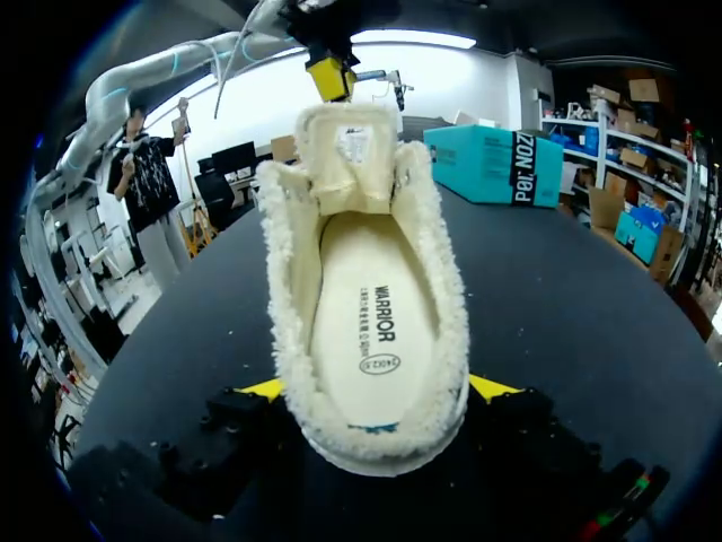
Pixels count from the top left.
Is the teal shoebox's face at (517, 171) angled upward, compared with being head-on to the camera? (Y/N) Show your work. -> Normal (right, down, forward): (0.02, 0.52, -0.85)
Result: N
